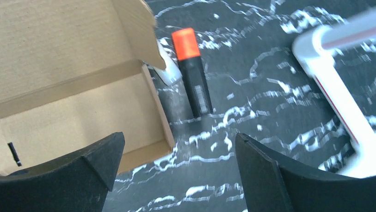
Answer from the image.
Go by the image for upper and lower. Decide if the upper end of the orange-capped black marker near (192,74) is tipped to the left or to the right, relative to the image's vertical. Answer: left
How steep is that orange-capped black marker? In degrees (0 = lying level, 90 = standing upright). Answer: 3°
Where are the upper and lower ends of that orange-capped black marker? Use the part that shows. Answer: (181,29) and (203,115)
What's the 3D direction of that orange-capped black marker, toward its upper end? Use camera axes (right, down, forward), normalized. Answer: [-0.25, -0.96, -0.14]
